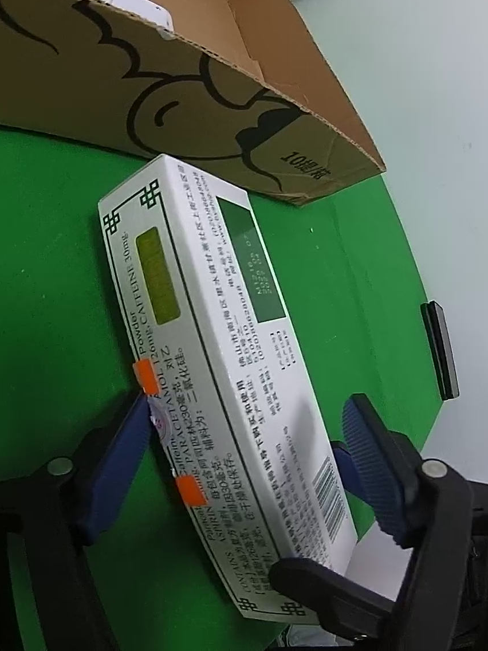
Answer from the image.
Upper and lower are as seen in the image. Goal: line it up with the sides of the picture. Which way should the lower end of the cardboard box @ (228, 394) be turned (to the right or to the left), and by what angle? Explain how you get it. Ends: lower (304, 625); upper (166, 155)
Result: Turn it to the left by 16 degrees
